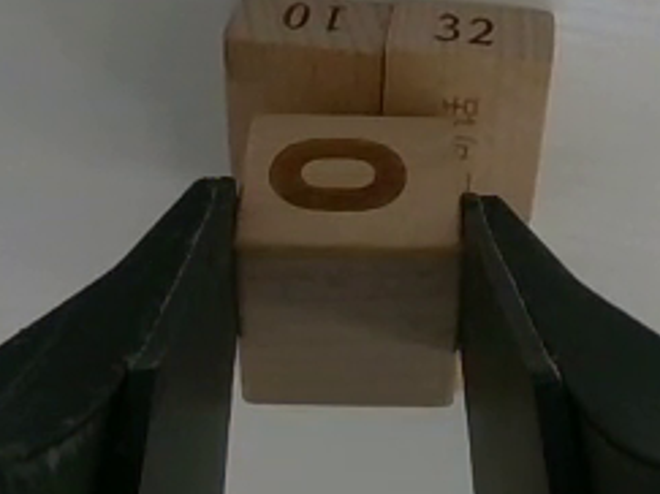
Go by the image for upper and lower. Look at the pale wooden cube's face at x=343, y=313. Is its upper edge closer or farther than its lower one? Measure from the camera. closer
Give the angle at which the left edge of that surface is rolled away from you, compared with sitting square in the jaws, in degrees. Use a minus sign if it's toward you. 0
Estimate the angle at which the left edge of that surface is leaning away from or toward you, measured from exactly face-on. 1° away from me
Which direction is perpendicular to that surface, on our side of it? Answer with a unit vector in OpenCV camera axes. x=-0.02, y=0.62, z=-0.78
